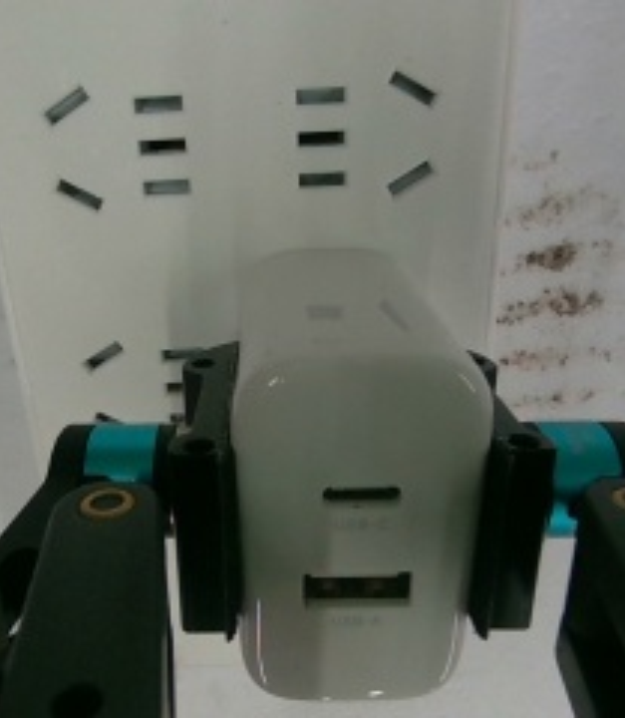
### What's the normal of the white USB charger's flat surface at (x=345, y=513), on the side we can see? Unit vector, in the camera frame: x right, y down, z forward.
x=0.08, y=0.36, z=-0.93

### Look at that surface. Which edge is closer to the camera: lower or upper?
Upper

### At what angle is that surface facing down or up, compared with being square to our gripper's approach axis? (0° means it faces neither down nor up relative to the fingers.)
3° down

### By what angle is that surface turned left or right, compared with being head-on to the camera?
8° right

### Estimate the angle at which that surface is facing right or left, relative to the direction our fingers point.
1° right

